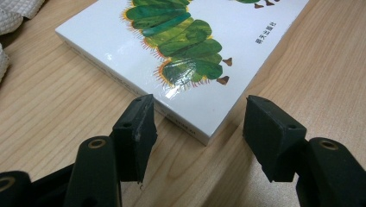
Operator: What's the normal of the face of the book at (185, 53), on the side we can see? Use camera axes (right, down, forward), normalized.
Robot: x=0.01, y=-0.46, z=-0.89
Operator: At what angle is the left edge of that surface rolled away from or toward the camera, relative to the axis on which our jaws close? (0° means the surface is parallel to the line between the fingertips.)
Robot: 0°
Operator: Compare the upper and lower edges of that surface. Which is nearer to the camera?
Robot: lower
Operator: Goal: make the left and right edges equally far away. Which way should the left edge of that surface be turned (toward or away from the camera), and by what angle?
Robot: turn it away from the camera by 1°
